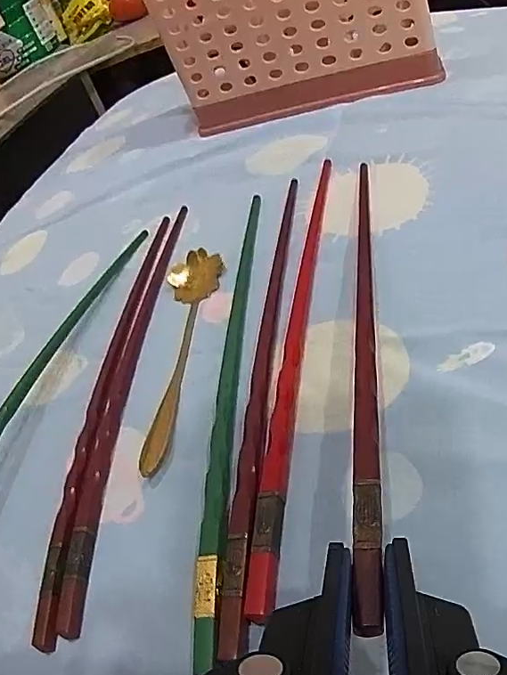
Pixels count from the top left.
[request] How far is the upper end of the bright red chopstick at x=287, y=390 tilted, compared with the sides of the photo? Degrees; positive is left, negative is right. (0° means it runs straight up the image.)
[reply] -9
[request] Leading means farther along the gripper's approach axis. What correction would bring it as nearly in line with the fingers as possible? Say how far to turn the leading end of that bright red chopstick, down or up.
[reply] Turn it down by 41 degrees
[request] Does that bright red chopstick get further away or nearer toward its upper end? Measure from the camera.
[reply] Further away
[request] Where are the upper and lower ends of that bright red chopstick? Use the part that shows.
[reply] x=327, y=159 and x=257, y=622
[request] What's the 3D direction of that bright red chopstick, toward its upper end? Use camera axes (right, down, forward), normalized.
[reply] [0.16, -0.73, 0.67]
